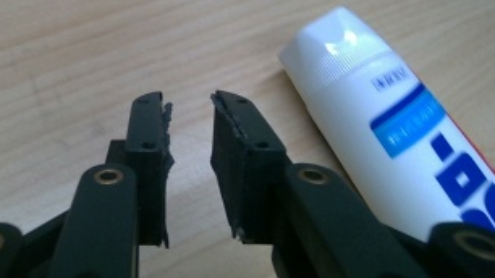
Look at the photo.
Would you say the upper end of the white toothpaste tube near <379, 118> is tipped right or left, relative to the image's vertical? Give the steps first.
Ends: upper <312, 22>; lower <463, 237>
Result: Left.

